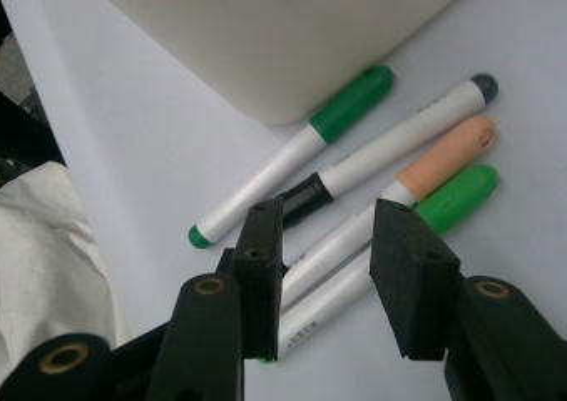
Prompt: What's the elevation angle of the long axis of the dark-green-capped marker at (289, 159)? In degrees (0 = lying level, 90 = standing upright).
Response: 0 degrees

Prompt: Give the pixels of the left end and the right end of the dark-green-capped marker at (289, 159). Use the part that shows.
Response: (192, 244) and (390, 70)

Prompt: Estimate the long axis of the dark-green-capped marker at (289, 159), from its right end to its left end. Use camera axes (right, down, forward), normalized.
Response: [-0.75, 0.65, 0.15]

